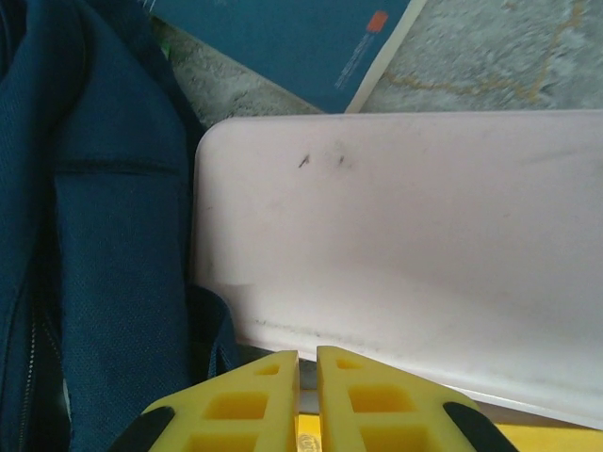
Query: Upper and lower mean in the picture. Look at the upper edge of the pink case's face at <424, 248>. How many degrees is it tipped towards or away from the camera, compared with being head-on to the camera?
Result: 3° towards
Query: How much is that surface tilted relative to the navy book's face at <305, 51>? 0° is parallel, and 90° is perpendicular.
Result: 4°
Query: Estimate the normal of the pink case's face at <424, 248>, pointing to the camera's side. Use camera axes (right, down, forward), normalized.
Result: (-0.38, 0.00, -0.93)
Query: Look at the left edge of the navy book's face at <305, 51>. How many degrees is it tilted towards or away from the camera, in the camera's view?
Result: 26° away
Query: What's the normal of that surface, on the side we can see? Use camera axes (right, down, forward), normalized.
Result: (-0.42, 0.04, -0.91)
